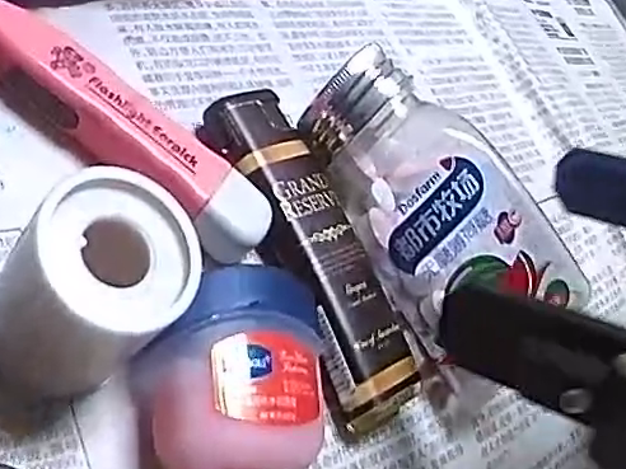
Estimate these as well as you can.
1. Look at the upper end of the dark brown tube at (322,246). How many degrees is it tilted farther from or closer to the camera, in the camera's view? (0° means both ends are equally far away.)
11 degrees farther.
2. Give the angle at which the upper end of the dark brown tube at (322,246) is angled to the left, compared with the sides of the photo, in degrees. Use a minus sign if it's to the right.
26
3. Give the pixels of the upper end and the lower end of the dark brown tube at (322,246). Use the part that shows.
(235,87) and (393,411)
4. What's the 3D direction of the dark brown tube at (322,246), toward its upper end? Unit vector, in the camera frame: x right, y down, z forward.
[-0.48, -0.85, 0.19]
